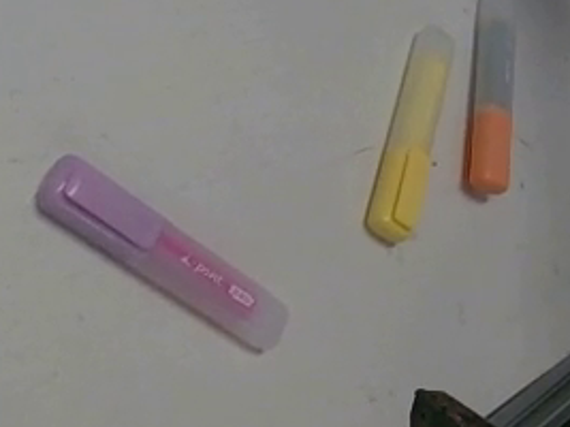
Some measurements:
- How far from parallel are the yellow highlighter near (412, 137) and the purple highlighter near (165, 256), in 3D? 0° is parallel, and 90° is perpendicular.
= 86°.
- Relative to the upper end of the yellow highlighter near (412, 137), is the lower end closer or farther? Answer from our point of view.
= Closer.
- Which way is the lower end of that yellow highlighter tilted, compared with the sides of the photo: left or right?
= Left.
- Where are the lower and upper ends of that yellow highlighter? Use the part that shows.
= (387, 242) and (437, 27)
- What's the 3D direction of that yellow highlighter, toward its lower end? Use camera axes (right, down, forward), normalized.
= [-0.24, 0.86, -0.44]
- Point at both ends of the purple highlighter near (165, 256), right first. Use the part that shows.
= (282, 334) and (45, 175)
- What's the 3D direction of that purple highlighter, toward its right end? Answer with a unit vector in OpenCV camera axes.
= [0.69, 0.53, 0.49]
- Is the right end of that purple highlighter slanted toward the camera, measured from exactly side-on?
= No.
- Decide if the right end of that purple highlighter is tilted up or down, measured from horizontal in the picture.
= Down.
